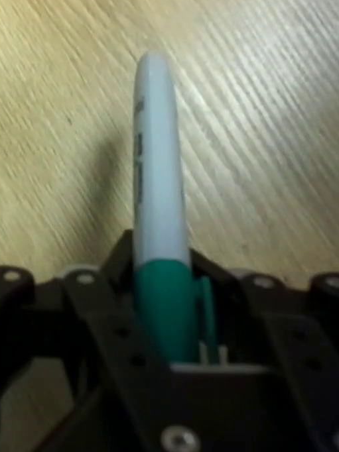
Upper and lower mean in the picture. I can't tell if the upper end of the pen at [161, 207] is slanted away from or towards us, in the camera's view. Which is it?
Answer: away from us
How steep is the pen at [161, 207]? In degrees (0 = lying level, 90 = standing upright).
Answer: 35°
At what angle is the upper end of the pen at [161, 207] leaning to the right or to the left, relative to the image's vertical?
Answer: to the left by 2°
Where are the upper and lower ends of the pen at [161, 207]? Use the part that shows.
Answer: [156, 51] and [166, 361]
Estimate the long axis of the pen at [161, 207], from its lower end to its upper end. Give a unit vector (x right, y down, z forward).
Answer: (-0.03, -0.82, 0.57)
